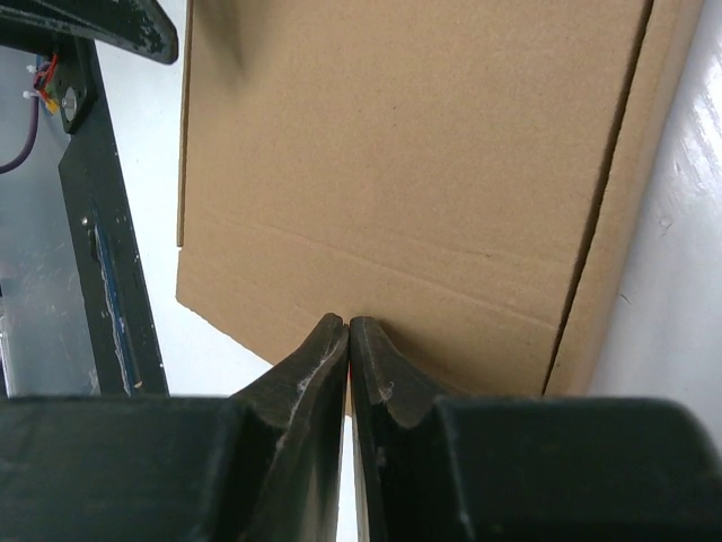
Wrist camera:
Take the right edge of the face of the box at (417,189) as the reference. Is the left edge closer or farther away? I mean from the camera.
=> Farther away.
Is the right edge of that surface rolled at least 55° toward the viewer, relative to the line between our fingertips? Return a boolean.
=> False
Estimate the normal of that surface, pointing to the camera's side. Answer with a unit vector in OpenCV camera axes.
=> [-0.66, 0.08, -0.75]
